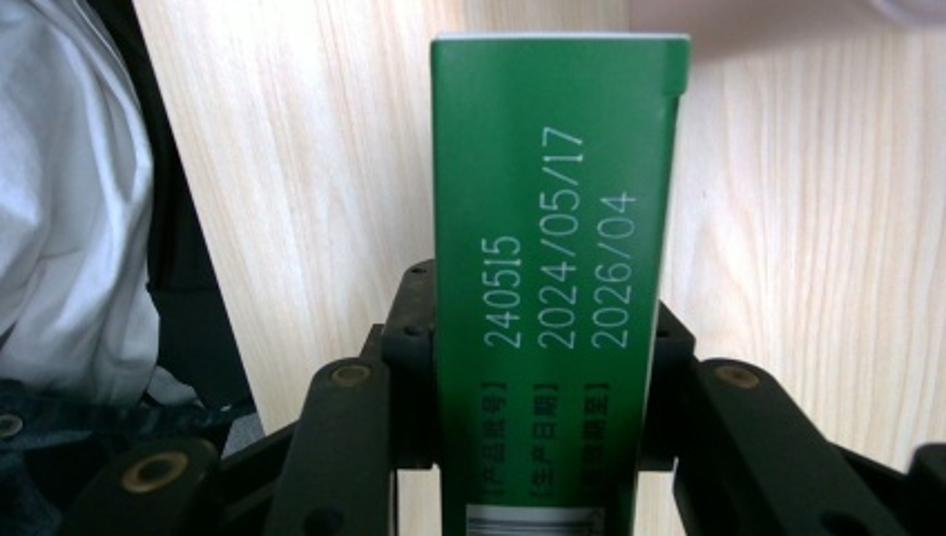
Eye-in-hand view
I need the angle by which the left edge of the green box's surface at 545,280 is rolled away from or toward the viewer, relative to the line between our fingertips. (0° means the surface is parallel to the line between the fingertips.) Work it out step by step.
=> Normal (right, down, forward): [-0.04, 0.30, -0.95]
Line between the fingertips: [1.00, 0.01, 0.01]
Result: away by 2 degrees
